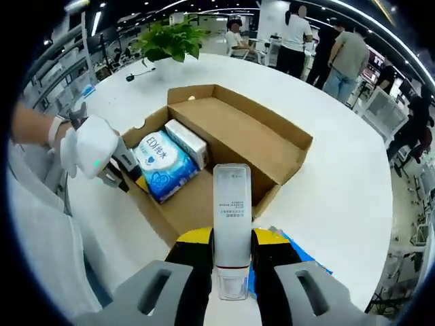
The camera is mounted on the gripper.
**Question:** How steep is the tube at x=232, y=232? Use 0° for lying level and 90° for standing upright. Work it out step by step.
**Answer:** Ends: lower x=233, y=300; upper x=230, y=163
Axis, upper to lower (right, down, forward): x=0.01, y=0.98, z=-0.22
Up: x=-0.03, y=-0.57, z=-0.82
Result: 22 deg.

